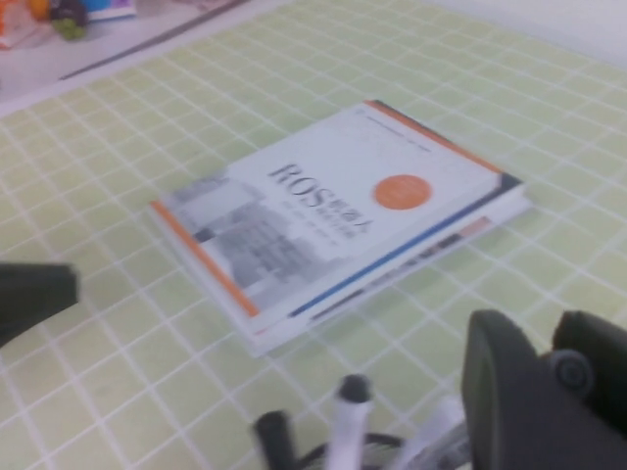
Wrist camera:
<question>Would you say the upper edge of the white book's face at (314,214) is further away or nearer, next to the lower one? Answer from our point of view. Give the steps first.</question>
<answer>Normal (right, down, forward): [-0.09, -0.74, -0.67]
Result: Further away.</answer>
